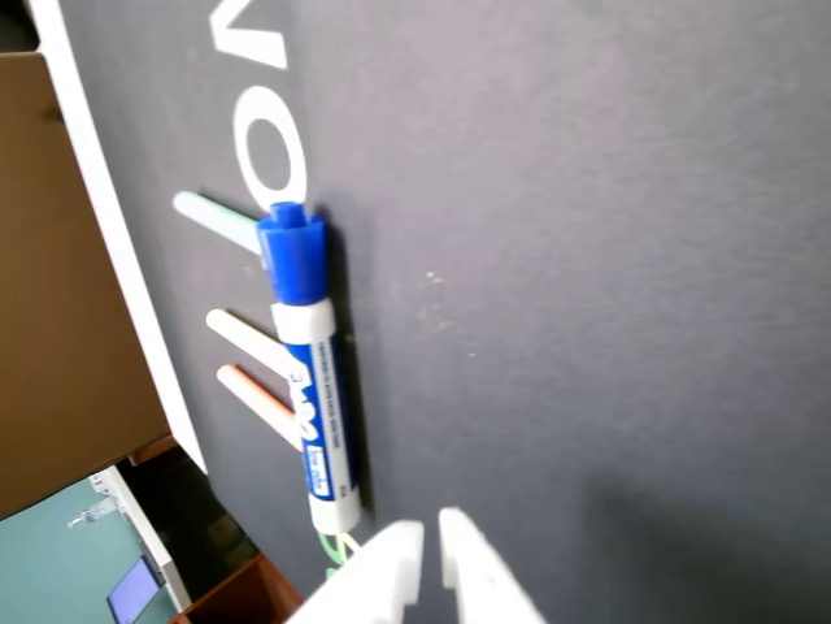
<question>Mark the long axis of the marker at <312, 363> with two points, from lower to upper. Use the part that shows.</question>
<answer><341, 532> and <284, 202></answer>
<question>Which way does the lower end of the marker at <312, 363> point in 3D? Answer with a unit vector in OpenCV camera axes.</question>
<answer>[0.05, 0.91, 0.41]</answer>
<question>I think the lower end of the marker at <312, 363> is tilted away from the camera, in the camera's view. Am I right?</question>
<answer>Yes</answer>
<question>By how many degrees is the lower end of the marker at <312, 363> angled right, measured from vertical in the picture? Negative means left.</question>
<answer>10</answer>
